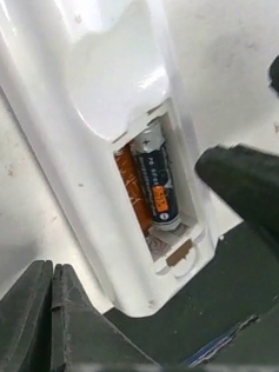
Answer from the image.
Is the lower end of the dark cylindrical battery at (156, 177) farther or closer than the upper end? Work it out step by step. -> Ends: lower (169, 230); upper (142, 123)
Axis, upper to lower (right, down, forward): x=0.21, y=0.74, z=0.64
Result: farther
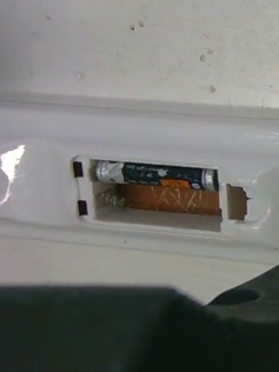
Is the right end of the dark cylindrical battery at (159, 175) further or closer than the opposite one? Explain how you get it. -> Ends: right (219, 180); left (92, 170)
Axis, left to right (right, down, forward): x=0.81, y=0.10, z=-0.58
Result: closer
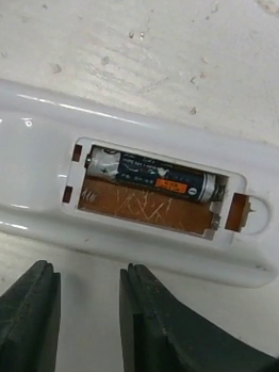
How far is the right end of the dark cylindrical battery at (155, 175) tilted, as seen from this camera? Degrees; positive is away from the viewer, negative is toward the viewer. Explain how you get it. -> Ends: right (223, 193); left (88, 158)
Axis, left to right (right, down, forward): x=0.96, y=0.25, z=0.10
Result: 7
